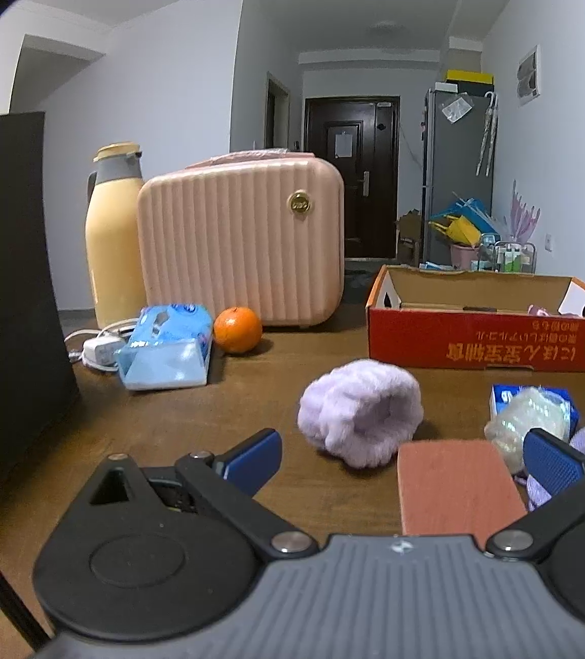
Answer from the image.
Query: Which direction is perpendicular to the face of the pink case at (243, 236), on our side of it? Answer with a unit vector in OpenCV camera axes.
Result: x=-0.19, y=0.36, z=-0.91
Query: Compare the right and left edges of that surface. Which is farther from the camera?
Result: left
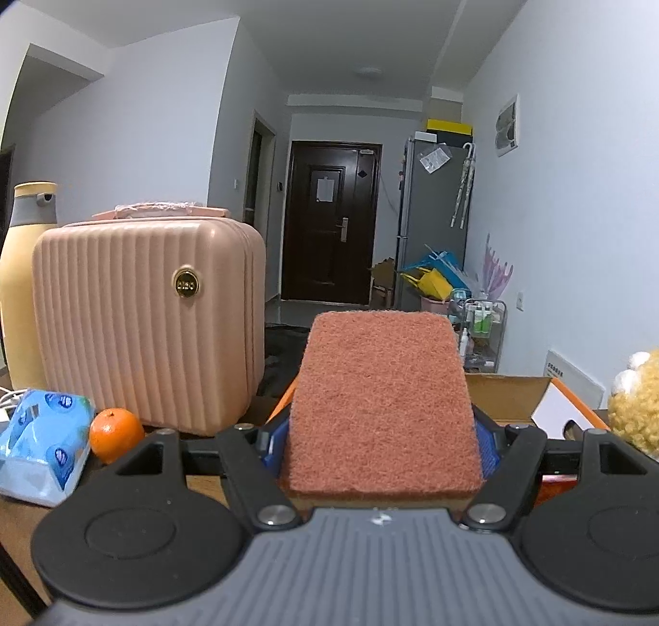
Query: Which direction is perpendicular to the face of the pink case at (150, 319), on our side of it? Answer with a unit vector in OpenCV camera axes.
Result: x=-0.07, y=0.22, z=-0.97
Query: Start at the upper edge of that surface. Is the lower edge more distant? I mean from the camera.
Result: yes
